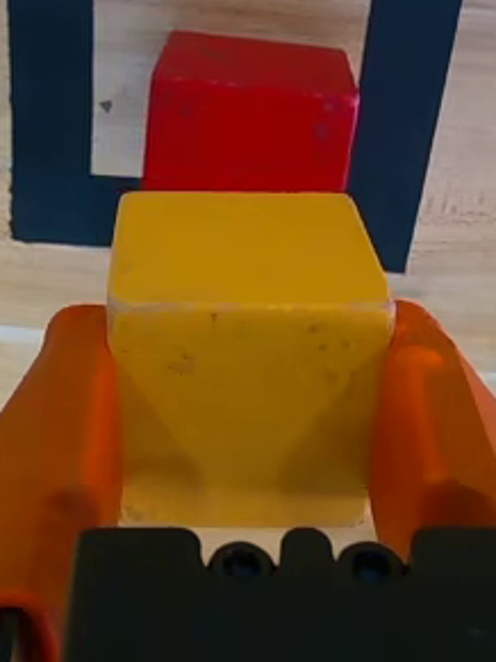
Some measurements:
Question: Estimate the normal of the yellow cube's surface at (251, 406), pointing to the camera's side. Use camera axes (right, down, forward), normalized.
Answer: [0.03, 0.54, -0.84]

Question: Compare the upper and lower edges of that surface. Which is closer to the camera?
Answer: The upper edge

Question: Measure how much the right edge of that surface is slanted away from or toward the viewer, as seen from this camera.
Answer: Away from the viewer by 2 degrees

